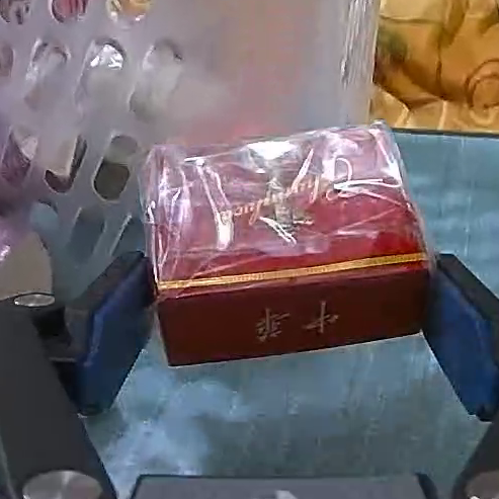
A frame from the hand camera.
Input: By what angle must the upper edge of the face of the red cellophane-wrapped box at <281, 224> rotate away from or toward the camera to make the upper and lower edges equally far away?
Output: turn it 47 degrees toward the camera
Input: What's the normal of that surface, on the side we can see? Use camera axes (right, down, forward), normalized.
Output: [-0.14, -0.70, -0.70]
